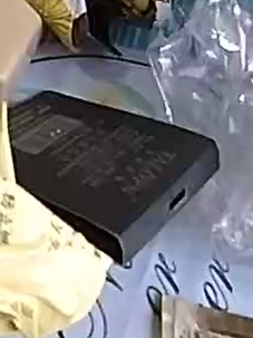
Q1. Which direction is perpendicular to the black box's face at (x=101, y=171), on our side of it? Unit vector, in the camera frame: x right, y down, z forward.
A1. x=0.03, y=-0.86, z=-0.51

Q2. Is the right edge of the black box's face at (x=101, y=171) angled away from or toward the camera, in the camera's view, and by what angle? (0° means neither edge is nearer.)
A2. 1 degree away

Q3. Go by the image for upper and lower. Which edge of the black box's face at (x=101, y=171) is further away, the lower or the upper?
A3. upper

